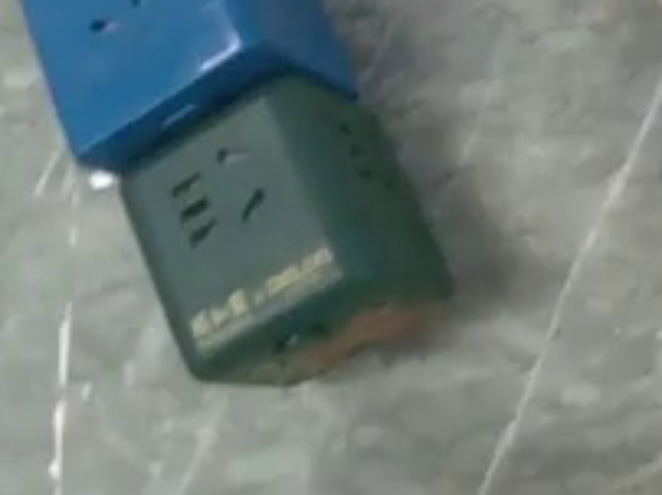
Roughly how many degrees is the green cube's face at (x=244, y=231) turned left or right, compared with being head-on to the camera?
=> Left by 29°
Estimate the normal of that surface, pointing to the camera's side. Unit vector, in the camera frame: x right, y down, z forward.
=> (-0.43, -0.10, -0.90)
